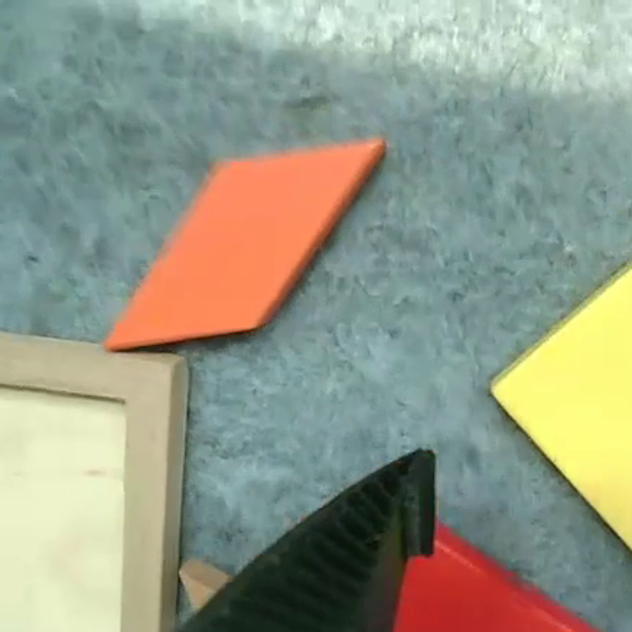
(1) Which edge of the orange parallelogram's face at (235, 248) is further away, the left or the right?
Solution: The left edge.
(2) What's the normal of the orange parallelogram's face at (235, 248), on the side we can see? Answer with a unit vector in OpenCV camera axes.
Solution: (-0.23, 0.10, -0.97)
